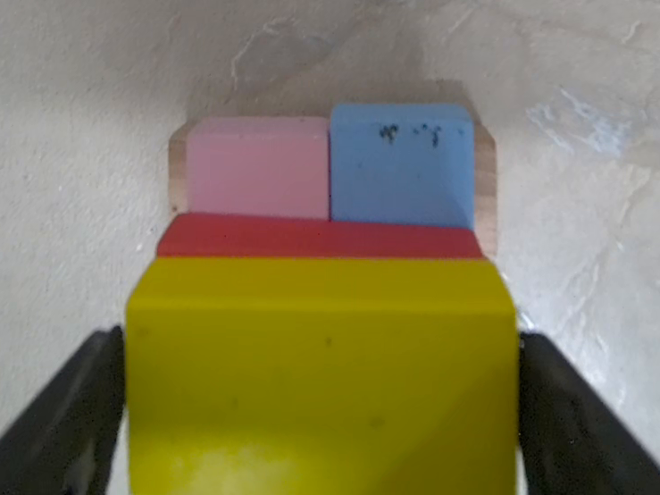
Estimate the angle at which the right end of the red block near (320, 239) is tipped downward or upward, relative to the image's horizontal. downward by 2 degrees
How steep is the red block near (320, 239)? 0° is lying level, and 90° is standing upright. 2 degrees
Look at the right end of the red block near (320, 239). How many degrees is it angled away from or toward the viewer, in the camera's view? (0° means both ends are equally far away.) toward the viewer by 1 degree
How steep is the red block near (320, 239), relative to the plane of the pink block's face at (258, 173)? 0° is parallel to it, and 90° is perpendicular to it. 2 degrees
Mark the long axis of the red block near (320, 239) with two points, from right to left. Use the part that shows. (481, 244) and (158, 234)
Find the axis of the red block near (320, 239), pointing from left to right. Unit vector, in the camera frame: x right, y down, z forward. [1.00, 0.02, 0.00]
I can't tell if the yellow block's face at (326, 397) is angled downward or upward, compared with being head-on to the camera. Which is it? downward
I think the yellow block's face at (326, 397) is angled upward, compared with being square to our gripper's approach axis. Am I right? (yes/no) yes
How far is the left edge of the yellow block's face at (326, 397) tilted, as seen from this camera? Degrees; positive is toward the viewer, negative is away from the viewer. -2
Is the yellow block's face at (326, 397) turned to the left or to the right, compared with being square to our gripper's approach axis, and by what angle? to the left by 3 degrees
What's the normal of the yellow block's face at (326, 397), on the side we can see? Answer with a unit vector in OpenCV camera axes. [-0.03, 0.39, -0.92]
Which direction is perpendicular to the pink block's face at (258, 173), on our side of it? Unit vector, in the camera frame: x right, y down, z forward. [-0.04, 0.34, -0.94]
